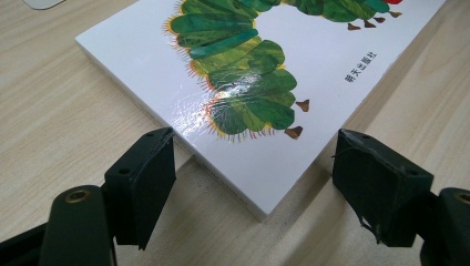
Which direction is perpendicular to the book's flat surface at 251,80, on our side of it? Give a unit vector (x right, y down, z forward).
[0.03, -0.45, -0.89]
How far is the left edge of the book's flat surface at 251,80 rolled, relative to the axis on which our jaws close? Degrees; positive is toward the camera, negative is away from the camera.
2
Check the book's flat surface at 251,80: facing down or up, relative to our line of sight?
up
